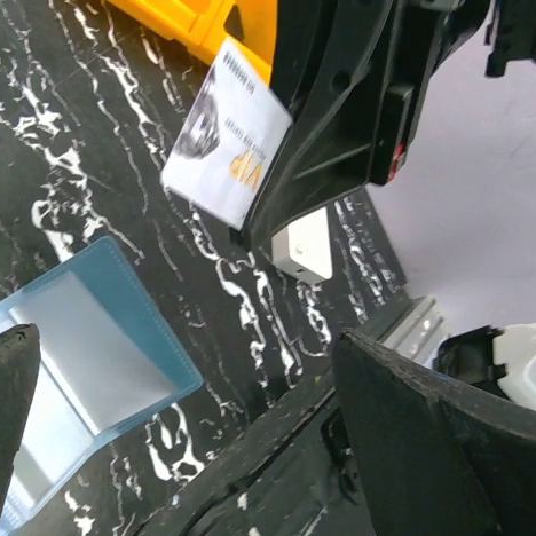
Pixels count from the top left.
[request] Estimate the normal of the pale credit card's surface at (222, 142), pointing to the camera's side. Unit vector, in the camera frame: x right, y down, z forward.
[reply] [0.82, 0.40, -0.41]
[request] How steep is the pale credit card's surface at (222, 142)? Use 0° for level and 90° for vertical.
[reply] 43 deg
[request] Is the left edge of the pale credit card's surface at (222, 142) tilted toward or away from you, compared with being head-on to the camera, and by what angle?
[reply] Toward by 54 deg
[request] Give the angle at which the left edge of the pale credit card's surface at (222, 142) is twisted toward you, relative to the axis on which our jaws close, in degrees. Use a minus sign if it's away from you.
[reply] 48
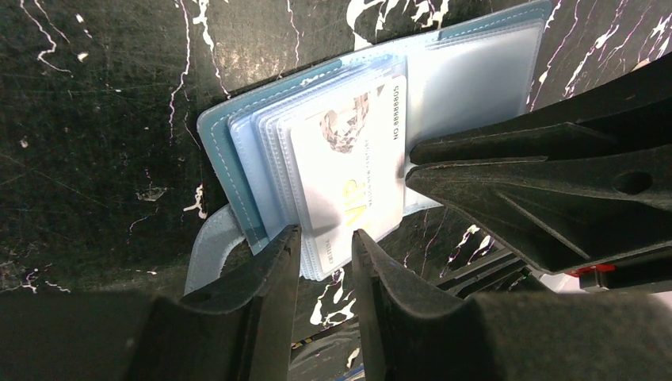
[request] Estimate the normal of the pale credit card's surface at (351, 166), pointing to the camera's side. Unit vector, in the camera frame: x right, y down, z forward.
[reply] [0.58, 0.49, -0.65]
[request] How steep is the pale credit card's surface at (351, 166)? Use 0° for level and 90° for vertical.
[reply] 4 deg
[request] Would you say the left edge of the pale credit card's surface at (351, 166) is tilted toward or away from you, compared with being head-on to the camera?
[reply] Toward
